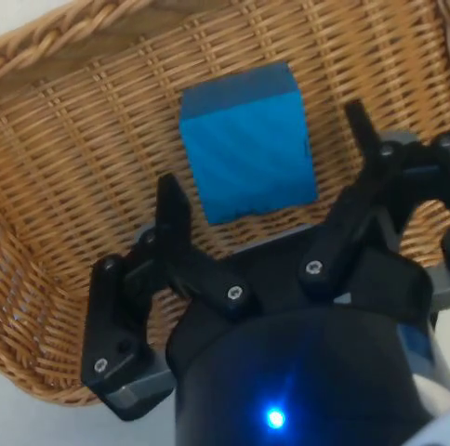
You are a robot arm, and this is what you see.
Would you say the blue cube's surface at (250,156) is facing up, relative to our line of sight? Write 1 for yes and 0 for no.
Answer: 0
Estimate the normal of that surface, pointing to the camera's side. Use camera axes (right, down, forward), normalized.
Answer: (0.00, 0.48, -0.88)
